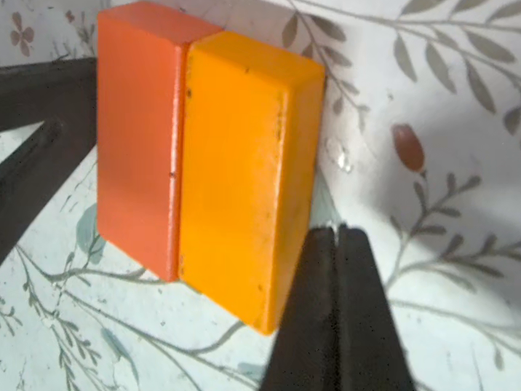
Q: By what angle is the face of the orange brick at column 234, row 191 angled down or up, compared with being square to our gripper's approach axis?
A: 17° up
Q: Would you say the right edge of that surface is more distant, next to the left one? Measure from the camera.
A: no
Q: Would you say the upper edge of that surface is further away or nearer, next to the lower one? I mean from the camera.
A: nearer
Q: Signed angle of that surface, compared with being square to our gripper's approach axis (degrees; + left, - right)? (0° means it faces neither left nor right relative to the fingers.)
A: 31
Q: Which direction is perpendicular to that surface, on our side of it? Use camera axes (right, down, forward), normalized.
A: [-0.61, 0.45, -0.65]
